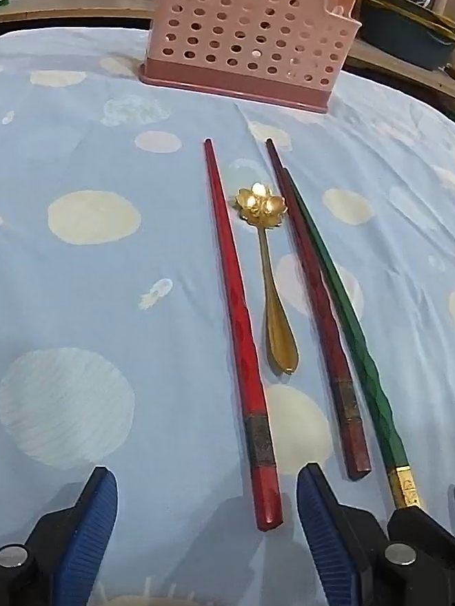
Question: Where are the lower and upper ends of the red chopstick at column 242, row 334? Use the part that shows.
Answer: column 271, row 530 and column 206, row 139

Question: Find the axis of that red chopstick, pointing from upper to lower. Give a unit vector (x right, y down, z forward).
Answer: x=0.11, y=0.75, z=-0.65

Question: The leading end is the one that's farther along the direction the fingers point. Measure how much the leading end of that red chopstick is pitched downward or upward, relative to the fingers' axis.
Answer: Up by 41 degrees

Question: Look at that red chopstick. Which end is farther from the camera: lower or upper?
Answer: Upper

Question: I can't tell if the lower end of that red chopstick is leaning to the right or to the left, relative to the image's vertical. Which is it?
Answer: Right

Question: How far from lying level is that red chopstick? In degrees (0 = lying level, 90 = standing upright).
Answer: 1 degree

